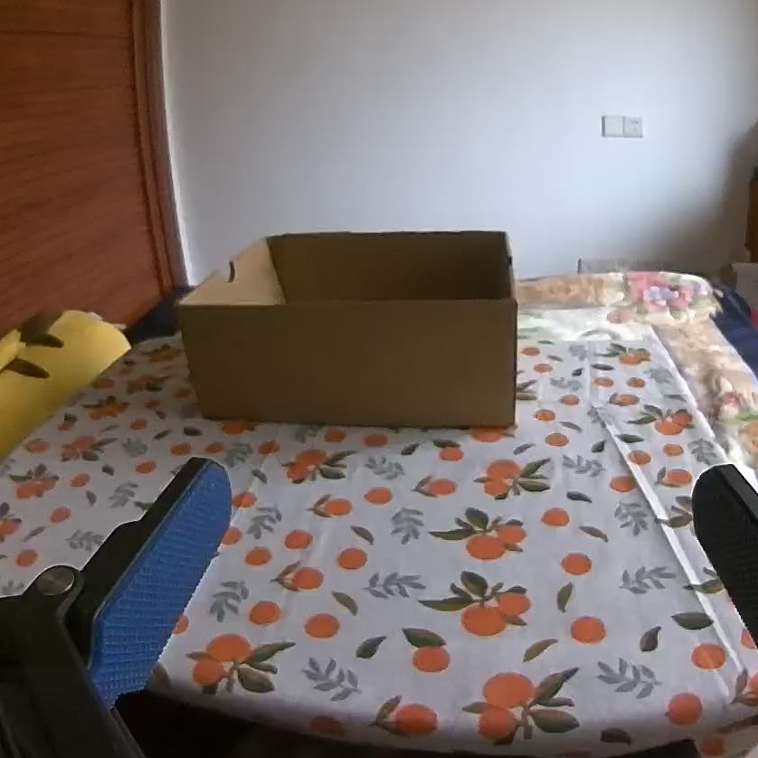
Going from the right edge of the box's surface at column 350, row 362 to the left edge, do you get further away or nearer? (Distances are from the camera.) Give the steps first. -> Normal (right, down, forward): x=-0.16, y=0.52, z=-0.84
Result: further away
